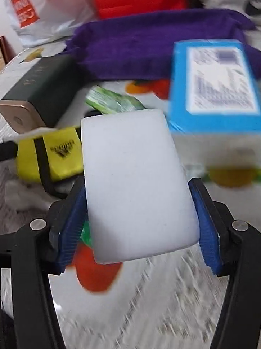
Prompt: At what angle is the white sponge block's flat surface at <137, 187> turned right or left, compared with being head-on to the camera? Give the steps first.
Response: Normal (right, down, forward): [-0.09, -0.32, -0.94]
Result: Left by 4 degrees

